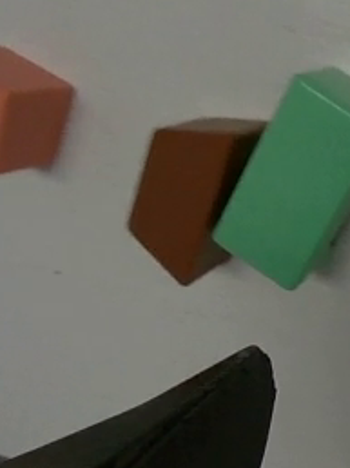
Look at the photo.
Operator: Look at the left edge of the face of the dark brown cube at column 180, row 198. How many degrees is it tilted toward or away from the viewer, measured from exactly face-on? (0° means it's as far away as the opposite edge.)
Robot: away from the viewer by 31°
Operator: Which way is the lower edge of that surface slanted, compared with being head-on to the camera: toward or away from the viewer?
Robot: away from the viewer
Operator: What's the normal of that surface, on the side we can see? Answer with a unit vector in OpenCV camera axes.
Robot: (-0.50, 0.28, -0.82)
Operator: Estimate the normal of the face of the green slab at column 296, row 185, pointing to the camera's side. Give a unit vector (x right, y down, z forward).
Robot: (-0.49, 0.28, -0.82)
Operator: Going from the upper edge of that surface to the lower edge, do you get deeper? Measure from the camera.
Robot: yes
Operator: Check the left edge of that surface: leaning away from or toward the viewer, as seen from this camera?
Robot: away from the viewer
